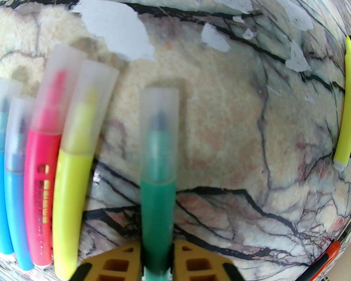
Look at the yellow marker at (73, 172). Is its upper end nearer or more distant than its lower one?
nearer

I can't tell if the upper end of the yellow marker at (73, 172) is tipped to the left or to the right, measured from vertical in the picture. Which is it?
right

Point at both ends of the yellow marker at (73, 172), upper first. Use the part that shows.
(102, 63) and (66, 280)

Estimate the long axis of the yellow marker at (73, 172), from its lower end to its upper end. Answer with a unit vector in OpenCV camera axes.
x=0.32, y=-0.94, z=-0.10

